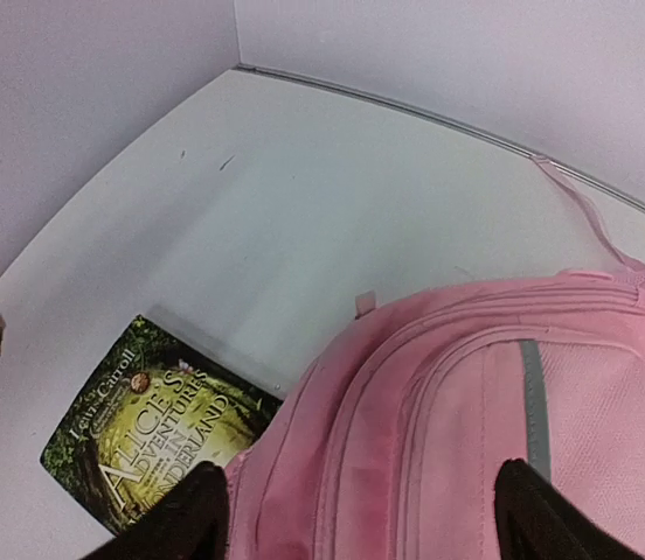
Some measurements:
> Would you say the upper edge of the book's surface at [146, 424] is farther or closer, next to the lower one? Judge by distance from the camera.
farther
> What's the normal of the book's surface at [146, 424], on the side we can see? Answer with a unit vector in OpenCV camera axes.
x=-0.03, y=-0.55, z=-0.83
